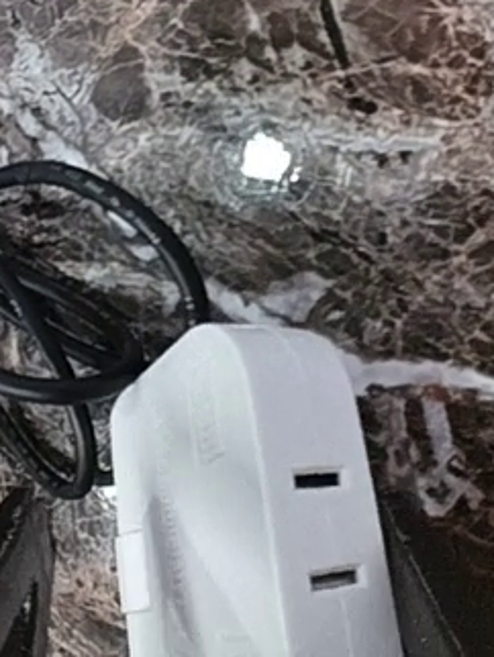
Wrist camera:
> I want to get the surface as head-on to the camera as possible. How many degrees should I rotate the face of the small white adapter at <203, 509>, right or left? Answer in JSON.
{"turn": "right", "degrees": 54}
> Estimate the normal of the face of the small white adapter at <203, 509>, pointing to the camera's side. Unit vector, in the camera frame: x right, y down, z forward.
x=-0.77, y=-0.06, z=-0.64
